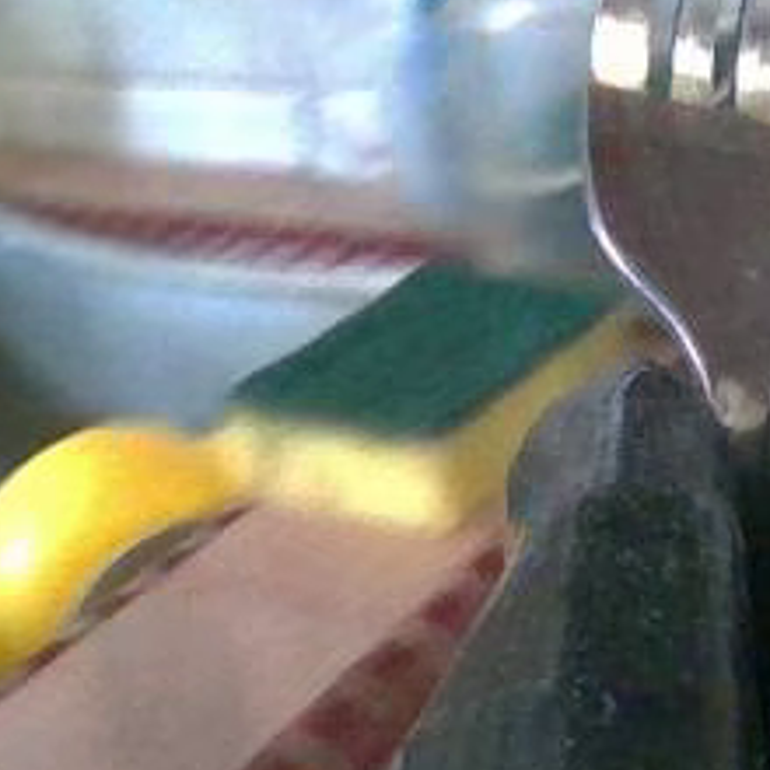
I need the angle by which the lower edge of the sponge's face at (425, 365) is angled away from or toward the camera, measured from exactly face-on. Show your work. Normal (right, down, forward): [-0.17, -0.87, -0.47]
Result: toward by 62 degrees
